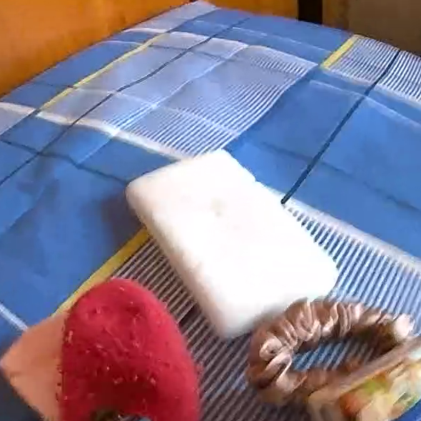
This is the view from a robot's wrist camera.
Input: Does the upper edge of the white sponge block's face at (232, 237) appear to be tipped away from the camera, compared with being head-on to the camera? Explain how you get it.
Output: Normal (right, down, forward): x=-0.01, y=-0.72, z=-0.69
Result: Yes
